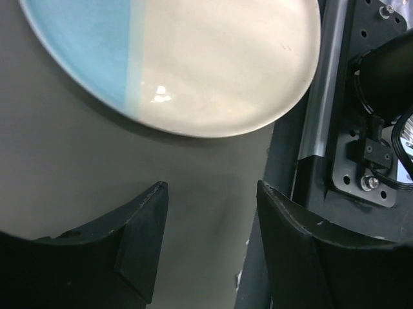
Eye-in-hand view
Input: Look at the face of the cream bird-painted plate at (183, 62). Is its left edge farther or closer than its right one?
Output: Closer.
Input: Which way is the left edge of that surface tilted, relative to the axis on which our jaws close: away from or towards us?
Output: Towards us.
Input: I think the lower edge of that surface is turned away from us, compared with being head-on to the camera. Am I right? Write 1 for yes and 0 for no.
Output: 0
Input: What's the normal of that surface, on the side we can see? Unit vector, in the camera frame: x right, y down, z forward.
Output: [0.32, -0.19, -0.93]
